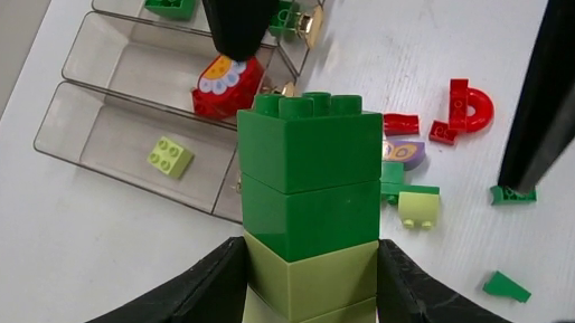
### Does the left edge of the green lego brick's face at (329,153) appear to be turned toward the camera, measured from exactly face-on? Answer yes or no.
Yes

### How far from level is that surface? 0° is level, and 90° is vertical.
51 degrees

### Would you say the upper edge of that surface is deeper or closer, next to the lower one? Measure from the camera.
Closer

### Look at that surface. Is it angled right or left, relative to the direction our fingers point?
Right

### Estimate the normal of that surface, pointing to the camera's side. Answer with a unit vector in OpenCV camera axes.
x=0.43, y=0.17, z=-0.89

